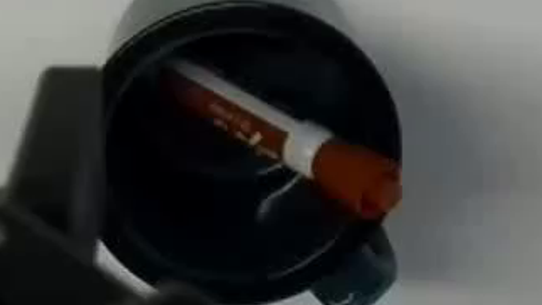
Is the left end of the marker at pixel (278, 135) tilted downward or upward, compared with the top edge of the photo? Up.
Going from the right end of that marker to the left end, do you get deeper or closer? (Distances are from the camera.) Deeper.
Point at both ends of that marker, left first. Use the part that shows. (163, 69) and (397, 203)
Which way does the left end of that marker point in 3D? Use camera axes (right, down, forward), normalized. x=-0.72, y=-0.42, z=0.55
